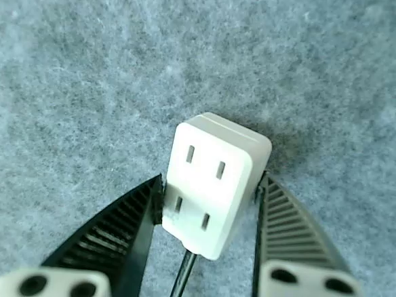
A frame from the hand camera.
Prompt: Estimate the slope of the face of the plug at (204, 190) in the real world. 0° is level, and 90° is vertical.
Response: 25°

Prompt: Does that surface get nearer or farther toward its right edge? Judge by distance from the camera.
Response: nearer

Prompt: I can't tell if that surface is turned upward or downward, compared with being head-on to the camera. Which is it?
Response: down

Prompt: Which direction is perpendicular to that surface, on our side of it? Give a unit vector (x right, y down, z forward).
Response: [-0.41, 0.29, -0.86]

